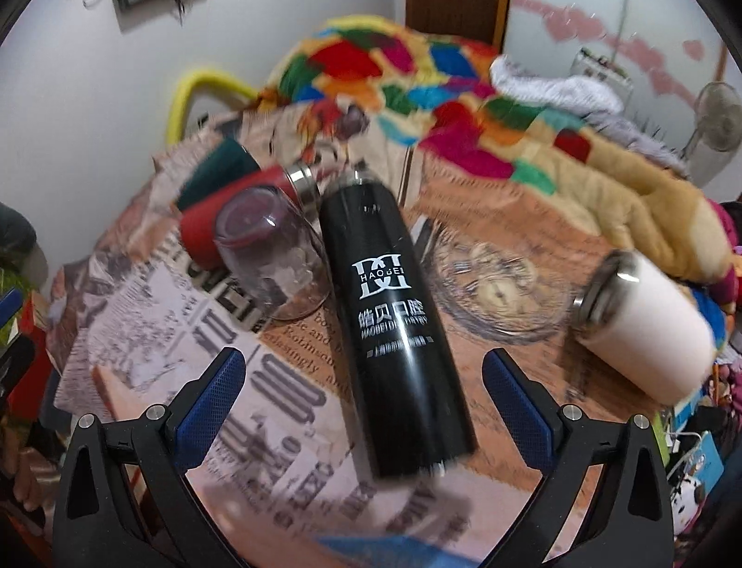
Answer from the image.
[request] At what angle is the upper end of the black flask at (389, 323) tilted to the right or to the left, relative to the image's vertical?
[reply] 15° to the left.
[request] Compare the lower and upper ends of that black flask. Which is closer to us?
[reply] The lower end.
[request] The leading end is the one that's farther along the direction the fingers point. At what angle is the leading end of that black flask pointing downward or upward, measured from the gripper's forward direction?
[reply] 46° upward.
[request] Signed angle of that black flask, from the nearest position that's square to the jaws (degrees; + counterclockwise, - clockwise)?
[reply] 17
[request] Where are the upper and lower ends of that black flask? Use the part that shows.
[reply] (346, 170) and (428, 475)
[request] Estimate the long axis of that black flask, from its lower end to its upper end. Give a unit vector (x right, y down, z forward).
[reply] (-0.23, -0.87, 0.44)
